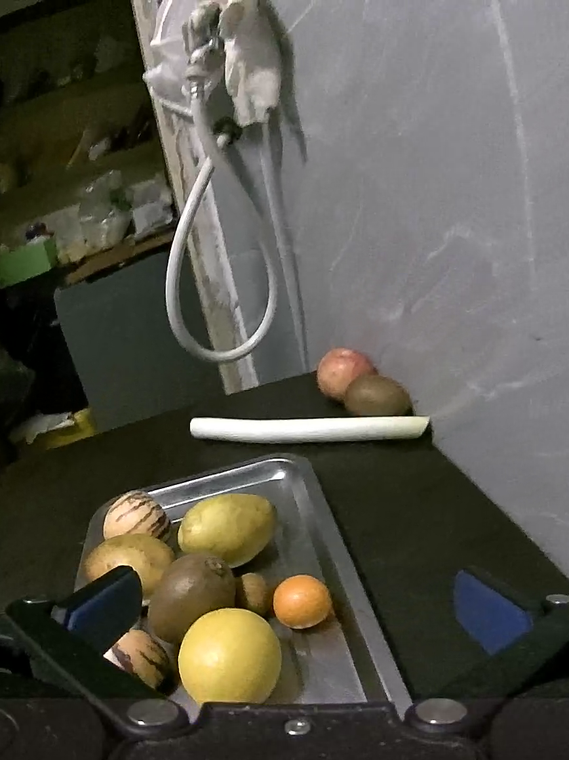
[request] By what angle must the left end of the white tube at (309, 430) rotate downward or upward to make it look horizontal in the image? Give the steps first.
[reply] Ends: left (190, 432); right (429, 428)
Result: Turn it upward by 1°
